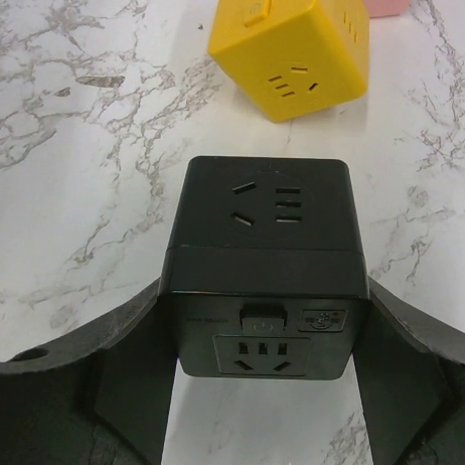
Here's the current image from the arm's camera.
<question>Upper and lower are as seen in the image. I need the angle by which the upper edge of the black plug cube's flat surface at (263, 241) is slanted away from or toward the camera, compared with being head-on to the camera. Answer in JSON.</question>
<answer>{"direction": "away", "degrees": 35}</answer>
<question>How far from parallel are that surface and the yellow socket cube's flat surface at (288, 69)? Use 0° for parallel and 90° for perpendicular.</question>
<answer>74 degrees</answer>
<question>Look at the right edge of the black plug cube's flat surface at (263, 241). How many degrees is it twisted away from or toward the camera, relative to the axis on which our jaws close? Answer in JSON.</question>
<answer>{"direction": "away", "degrees": 2}</answer>
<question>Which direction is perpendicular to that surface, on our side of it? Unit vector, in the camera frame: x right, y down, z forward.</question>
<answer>(-0.05, -0.60, -0.80)</answer>
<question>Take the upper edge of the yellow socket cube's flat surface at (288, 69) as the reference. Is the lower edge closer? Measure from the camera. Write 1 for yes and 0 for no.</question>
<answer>0</answer>
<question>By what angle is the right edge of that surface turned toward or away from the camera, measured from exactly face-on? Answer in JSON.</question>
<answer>{"direction": "toward", "degrees": 7}</answer>
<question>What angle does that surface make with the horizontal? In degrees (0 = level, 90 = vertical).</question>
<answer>90 degrees</answer>
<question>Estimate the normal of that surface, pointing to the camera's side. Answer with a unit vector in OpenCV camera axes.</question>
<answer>(-0.14, 0.93, -0.33)</answer>
